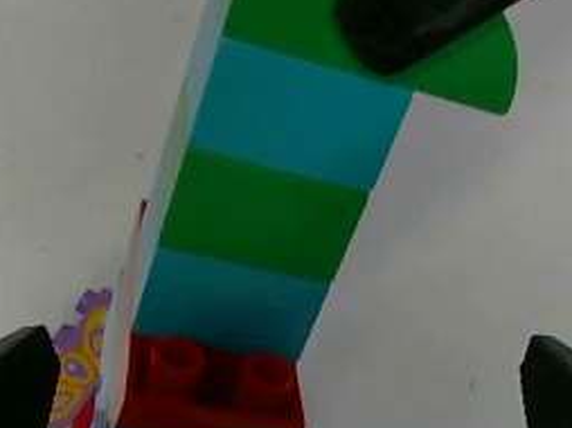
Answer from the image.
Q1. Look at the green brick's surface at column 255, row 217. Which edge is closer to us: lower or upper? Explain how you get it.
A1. Normal (right, down, forward): x=0.06, y=0.54, z=-0.84
Result: Upper.

